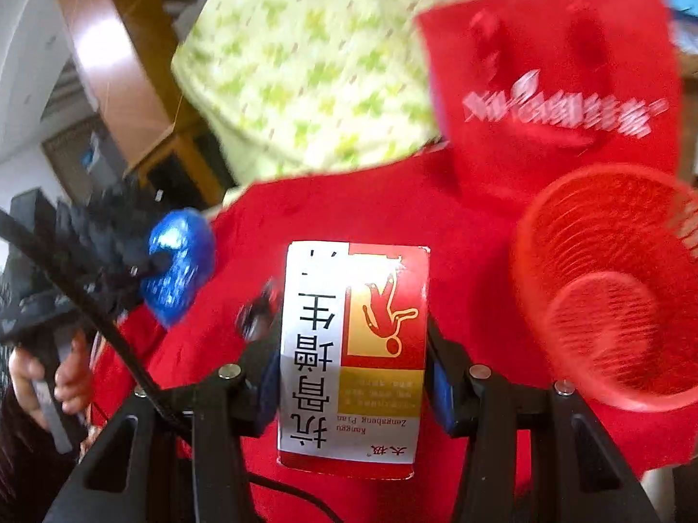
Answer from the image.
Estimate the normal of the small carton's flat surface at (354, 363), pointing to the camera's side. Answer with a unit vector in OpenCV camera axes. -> x=-0.12, y=-0.12, z=-0.99
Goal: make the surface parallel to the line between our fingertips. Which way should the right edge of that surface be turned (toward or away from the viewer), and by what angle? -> Turn it away from the viewer by 7 degrees
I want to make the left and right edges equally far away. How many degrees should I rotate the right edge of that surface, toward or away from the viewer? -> Turn it away from the viewer by 6 degrees
